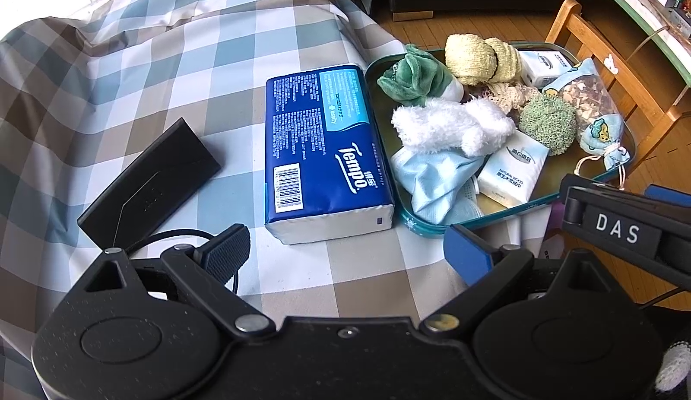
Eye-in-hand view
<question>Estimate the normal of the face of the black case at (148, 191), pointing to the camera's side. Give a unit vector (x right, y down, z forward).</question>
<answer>x=0.57, y=0.22, z=-0.79</answer>
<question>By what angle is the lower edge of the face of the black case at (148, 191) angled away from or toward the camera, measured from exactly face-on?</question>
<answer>13 degrees away</answer>
